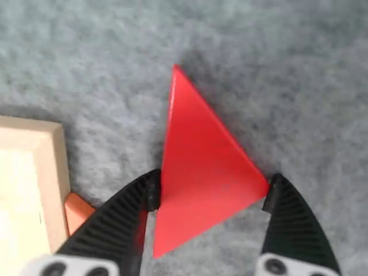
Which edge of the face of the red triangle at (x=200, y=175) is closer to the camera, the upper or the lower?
upper
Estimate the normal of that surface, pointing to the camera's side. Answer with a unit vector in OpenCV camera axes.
[-0.01, 0.49, -0.87]
